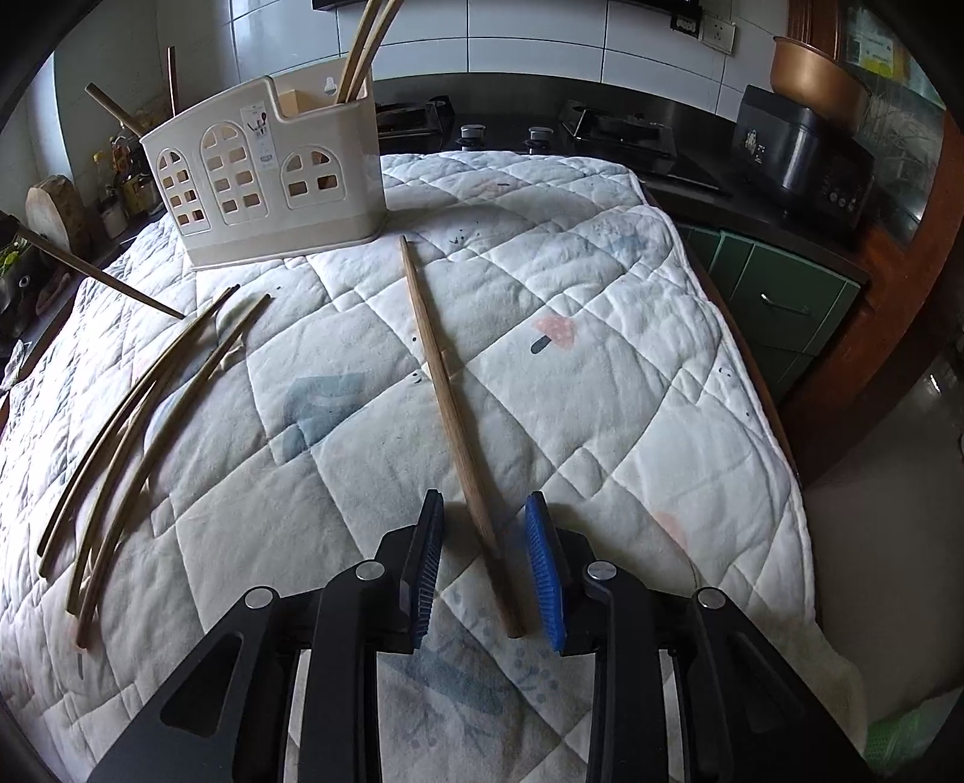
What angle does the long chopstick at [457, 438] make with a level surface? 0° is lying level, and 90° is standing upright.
1 deg

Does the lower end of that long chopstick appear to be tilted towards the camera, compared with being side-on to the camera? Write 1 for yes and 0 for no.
1

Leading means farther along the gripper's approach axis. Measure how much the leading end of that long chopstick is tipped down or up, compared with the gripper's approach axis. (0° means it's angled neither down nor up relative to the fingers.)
up by 41 deg

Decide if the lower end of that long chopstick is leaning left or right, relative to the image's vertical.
right

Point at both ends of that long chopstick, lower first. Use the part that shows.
[518, 637] and [401, 237]

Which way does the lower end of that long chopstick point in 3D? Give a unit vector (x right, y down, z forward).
x=0.28, y=0.76, z=-0.58

